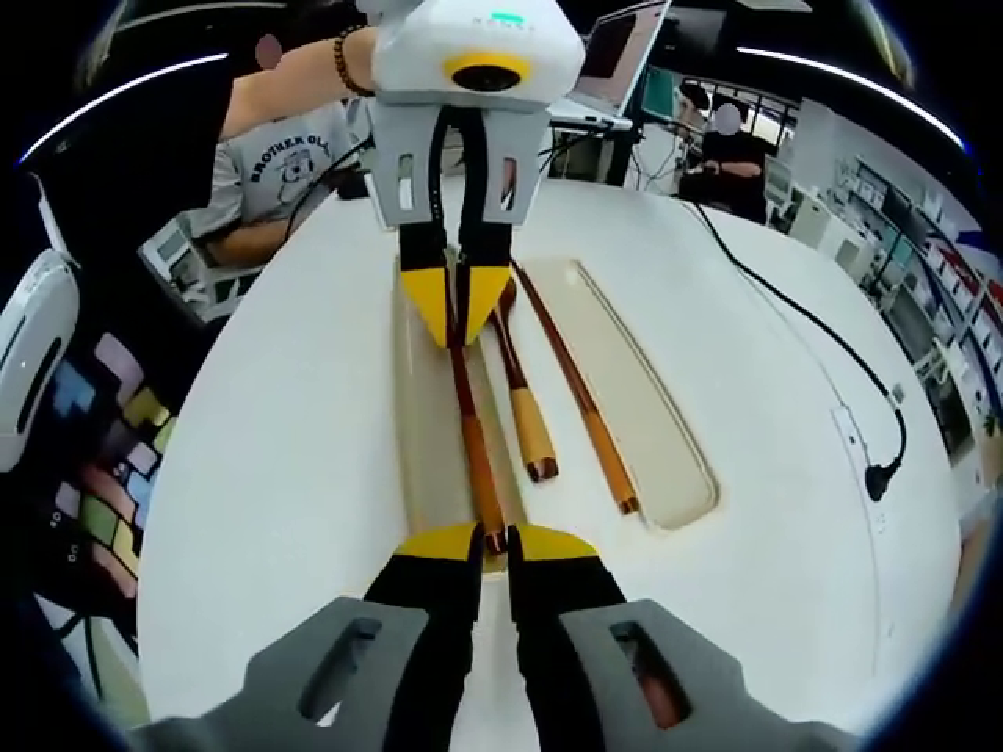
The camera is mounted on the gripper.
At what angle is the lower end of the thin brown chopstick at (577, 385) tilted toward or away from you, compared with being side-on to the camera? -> 38° toward me
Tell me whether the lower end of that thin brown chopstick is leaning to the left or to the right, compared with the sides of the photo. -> to the right
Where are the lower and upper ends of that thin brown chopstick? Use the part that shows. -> (631, 513) and (515, 261)
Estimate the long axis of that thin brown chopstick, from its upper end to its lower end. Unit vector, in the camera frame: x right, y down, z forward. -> (0.23, 0.76, -0.61)
